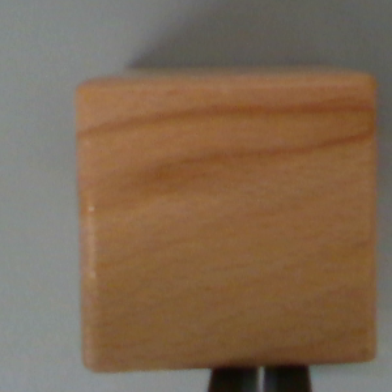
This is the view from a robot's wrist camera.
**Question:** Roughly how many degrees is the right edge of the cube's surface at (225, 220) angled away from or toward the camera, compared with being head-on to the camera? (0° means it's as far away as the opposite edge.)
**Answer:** Toward the camera by 1 degree.

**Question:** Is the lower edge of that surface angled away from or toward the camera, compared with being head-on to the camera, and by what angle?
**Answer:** Away from the camera by 16 degrees.

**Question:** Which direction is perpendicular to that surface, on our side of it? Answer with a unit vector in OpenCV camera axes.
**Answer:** (-0.05, 0.25, -0.97)

